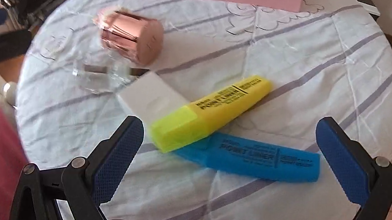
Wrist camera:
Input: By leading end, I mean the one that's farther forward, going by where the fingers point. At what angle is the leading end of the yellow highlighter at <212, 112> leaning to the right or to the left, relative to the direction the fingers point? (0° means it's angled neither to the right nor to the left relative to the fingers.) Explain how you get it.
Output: Ends: right <270, 80>; left <153, 142>
Axis, left to right (right, down, forward): [0.81, -0.40, 0.44]
Fingers: [0.14, -0.48, 0.87]
Result: 46° right
